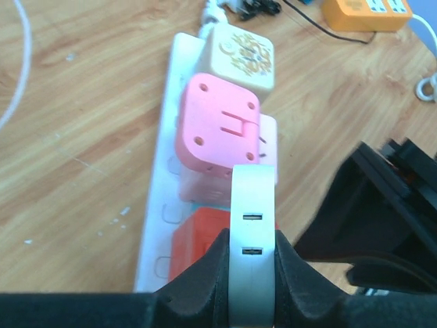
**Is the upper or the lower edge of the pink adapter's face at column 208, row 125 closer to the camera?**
the lower edge

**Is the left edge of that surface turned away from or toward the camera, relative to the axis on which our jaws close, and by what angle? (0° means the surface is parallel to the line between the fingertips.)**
toward the camera by 32°

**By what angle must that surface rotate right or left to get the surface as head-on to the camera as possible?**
turn it left by 29°

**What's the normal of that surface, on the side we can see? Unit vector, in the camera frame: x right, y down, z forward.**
(0.45, -0.36, -0.82)

